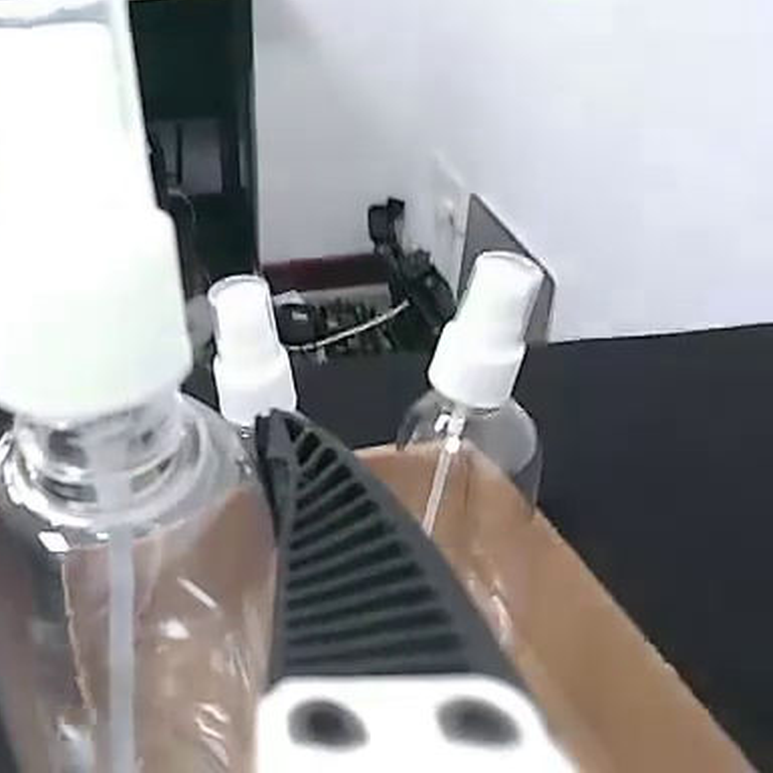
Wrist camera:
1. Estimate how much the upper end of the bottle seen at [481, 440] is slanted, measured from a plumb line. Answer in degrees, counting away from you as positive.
-2
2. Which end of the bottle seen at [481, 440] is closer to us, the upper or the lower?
Upper
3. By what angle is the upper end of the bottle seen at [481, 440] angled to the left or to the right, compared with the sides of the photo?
1° left
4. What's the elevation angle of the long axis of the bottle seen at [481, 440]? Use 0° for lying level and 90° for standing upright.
86°
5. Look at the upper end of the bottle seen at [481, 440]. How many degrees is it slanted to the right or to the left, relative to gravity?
4° left
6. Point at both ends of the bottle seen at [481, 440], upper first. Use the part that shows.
[478, 252] and [485, 641]
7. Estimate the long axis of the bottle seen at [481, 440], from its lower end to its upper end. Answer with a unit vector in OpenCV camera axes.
x=-0.05, y=-0.76, z=-0.65
